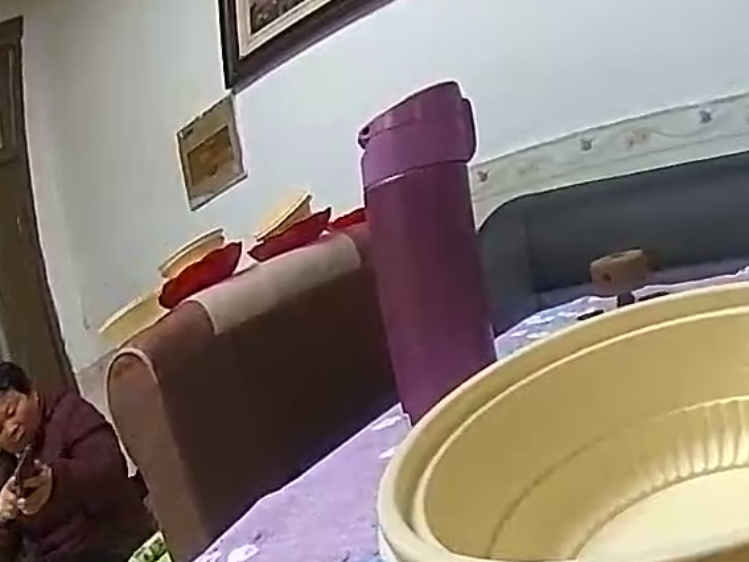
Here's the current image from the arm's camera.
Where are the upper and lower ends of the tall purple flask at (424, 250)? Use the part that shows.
(410, 89) and (450, 410)
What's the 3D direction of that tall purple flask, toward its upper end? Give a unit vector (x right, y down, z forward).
(-0.22, -0.98, 0.04)
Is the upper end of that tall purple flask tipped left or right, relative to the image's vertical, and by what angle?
left by 7°
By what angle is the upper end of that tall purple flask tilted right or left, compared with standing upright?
right by 6°
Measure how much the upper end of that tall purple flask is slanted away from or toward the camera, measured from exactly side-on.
away from the camera by 3°
